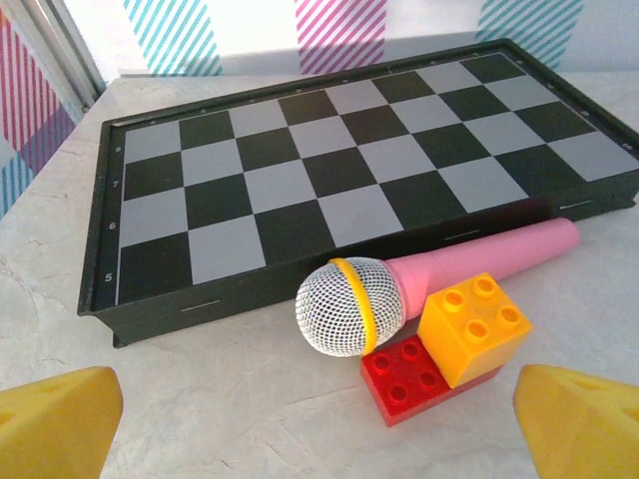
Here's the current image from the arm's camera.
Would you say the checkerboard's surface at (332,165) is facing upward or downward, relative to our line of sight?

Upward

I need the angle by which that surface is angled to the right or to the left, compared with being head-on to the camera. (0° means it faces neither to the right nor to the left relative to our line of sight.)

3 degrees to the left

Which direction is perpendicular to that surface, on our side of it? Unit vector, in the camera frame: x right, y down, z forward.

(-0.06, -0.63, -0.78)

